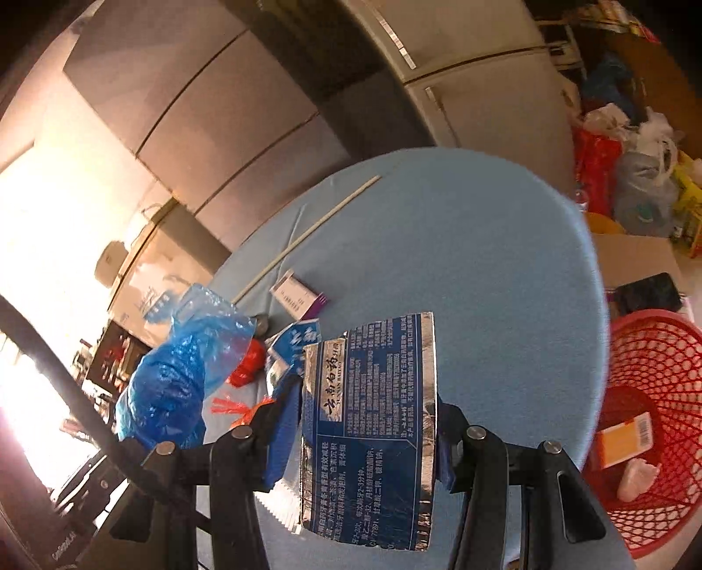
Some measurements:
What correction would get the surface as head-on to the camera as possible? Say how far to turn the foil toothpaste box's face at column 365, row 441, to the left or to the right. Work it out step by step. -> Normal (right, down, forward): (-0.48, -0.47, -0.74)
Result: Turn it right by 26°
